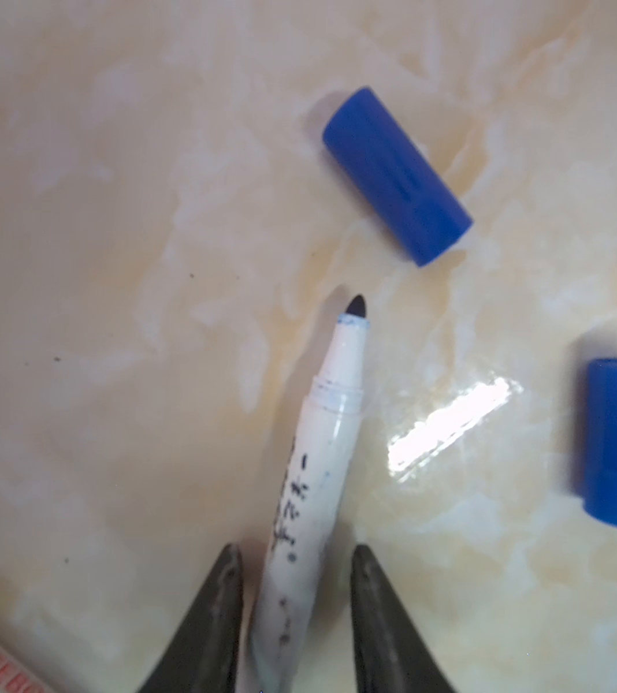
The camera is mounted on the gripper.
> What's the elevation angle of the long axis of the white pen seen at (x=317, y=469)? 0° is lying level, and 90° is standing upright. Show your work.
Ends: lower (x=262, y=692); upper (x=360, y=295)
Axis, upper to lower (right, down, forward): (-0.25, 0.97, 0.05)
Up: (0.04, 0.12, -0.99)
Result: 3 degrees.
